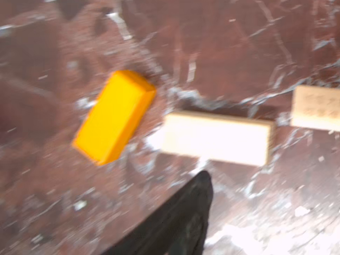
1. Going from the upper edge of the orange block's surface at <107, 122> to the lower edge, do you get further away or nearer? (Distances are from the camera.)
further away
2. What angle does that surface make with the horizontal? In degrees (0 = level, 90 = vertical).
1 deg
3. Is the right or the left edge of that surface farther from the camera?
the left edge
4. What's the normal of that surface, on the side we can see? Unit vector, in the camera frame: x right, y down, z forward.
x=-0.60, y=0.17, z=-0.78
